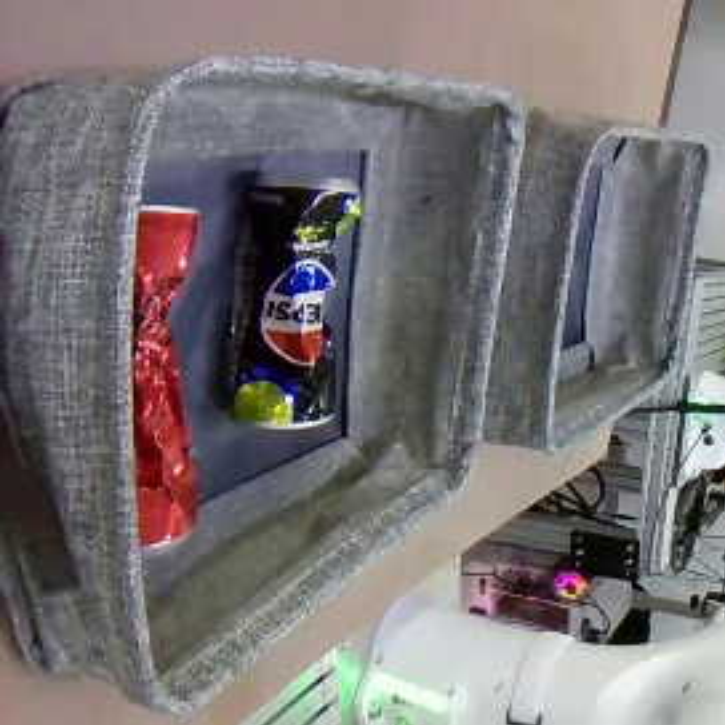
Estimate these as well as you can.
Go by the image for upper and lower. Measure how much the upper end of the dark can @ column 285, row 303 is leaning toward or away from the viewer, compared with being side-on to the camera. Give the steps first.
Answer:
Ends: upper column 295, row 178; lower column 281, row 428
Axis, lower to upper (right, down, forward): x=0.02, y=-0.99, z=-0.14
Result: 5 degrees toward the viewer
